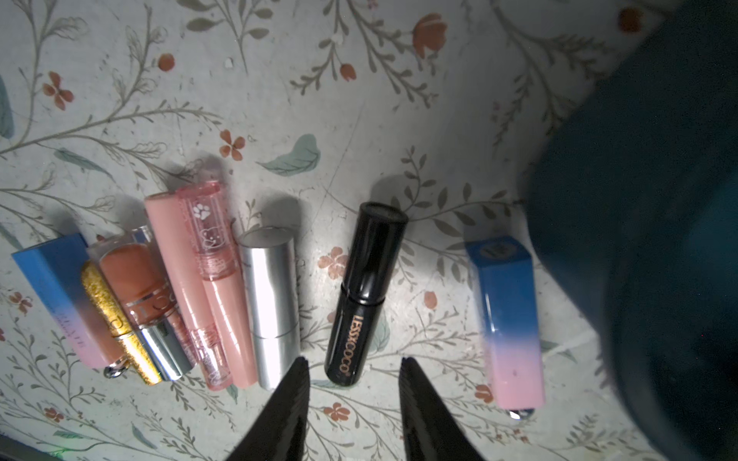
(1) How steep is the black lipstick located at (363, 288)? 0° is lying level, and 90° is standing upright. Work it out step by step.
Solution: Ends: upper (387, 205); lower (336, 383)
Axis, lower to upper (right, down, forward): x=0.26, y=-0.90, z=-0.34
Up: x=-0.10, y=0.36, z=-0.93
Result: 2°
